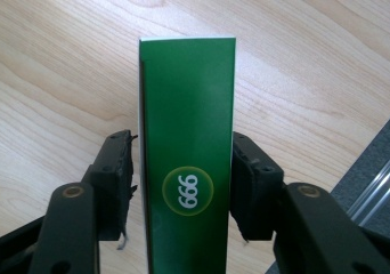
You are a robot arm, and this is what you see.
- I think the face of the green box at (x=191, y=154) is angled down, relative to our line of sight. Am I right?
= Yep.
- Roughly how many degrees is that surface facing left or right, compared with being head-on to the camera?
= Right by 7 degrees.
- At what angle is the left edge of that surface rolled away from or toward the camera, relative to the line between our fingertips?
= Away by 1 degree.
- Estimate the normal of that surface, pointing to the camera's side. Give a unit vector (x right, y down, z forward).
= [0.14, 0.23, -0.96]
